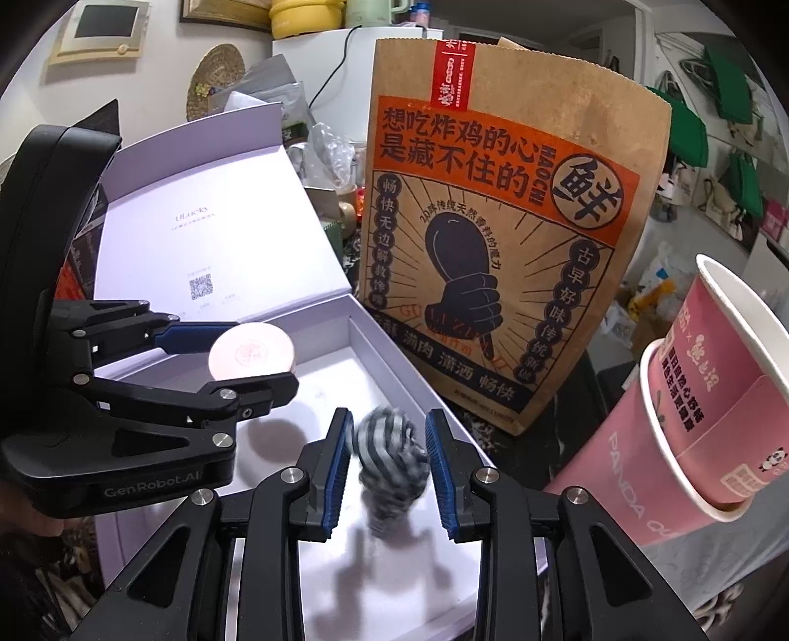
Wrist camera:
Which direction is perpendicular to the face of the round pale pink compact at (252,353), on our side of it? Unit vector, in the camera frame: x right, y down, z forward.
[0.19, -0.70, -0.69]
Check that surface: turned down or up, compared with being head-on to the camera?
up
